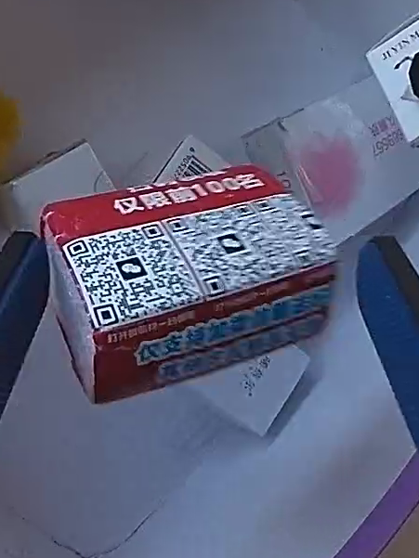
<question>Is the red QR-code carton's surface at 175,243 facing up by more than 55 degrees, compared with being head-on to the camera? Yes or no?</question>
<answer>No.</answer>
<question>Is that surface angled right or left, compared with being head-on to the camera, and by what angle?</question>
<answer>4 degrees right.</answer>
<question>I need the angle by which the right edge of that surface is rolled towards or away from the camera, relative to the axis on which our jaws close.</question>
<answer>4 degrees away from the camera.</answer>
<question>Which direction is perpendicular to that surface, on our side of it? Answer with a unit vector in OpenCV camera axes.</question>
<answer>x=0.09, y=-0.60, z=-0.79</answer>
